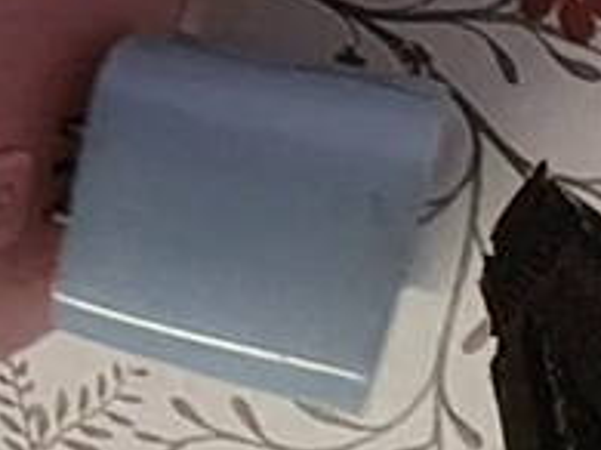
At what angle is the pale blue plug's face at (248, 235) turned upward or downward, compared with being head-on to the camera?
Downward by 19 degrees
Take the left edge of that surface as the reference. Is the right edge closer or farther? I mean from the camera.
Closer
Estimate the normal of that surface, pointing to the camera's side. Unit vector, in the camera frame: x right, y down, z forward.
(-0.15, 0.31, -0.94)
